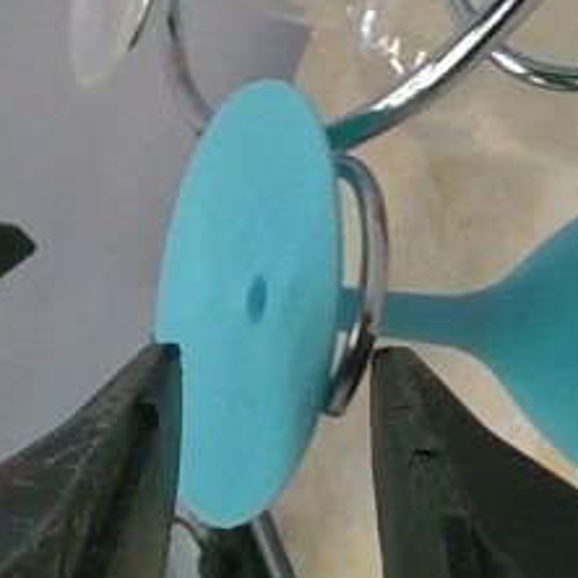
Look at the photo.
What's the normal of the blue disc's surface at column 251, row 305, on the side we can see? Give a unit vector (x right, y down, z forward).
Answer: x=-0.87, y=-0.12, z=-0.47
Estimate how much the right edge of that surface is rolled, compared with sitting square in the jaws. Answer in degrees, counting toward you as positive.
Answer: 61
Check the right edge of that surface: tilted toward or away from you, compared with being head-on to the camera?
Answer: toward
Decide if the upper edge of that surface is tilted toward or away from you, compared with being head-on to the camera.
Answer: away
